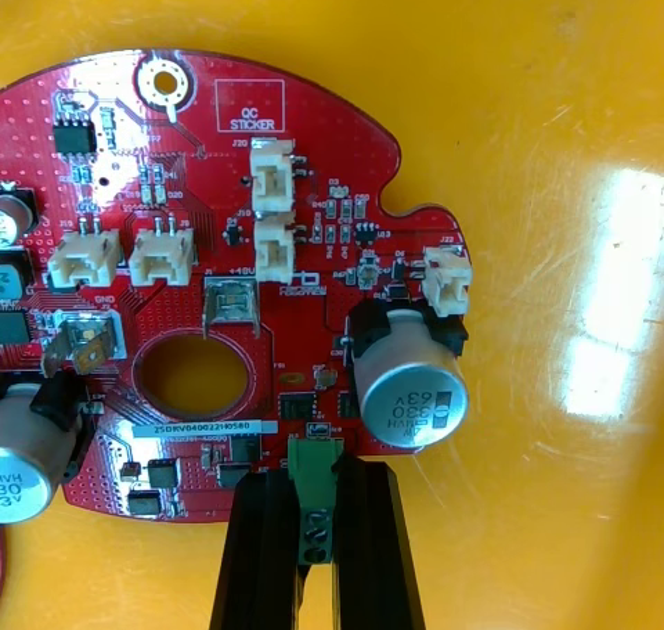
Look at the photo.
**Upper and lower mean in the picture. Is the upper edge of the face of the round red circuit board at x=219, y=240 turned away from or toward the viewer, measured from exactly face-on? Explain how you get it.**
Normal (right, down, forward): [0.10, 0.49, -0.86]
Result: Toward the viewer

